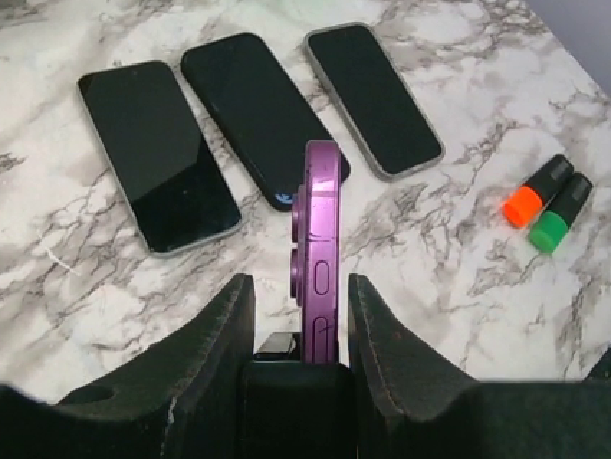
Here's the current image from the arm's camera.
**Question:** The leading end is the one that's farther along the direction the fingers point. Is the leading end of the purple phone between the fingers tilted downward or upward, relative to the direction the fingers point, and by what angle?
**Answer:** 29° upward.

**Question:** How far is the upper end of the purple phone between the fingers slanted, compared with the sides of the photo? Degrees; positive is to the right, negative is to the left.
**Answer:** 2

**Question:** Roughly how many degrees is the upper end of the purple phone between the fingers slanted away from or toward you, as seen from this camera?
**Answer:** 8° away from me.

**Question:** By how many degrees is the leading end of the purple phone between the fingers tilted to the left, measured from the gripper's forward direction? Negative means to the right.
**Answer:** -2

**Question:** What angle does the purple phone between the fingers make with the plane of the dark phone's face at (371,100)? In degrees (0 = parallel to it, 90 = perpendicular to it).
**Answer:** 14°.

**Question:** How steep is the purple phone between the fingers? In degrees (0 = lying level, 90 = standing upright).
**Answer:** 14°.

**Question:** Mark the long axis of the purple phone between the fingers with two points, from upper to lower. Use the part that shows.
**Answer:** (322,141) and (316,361)

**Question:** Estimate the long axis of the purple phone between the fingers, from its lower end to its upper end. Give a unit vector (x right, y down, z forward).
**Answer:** (0.03, -0.99, 0.17)

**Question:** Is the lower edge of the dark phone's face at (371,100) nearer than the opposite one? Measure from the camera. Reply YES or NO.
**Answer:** YES

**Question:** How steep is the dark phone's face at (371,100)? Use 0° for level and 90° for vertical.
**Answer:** 1°.

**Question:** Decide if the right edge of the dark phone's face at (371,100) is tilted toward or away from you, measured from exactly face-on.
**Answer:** Away from me.

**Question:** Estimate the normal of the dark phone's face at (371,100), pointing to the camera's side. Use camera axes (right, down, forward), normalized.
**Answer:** (0.32, -0.37, -0.87)

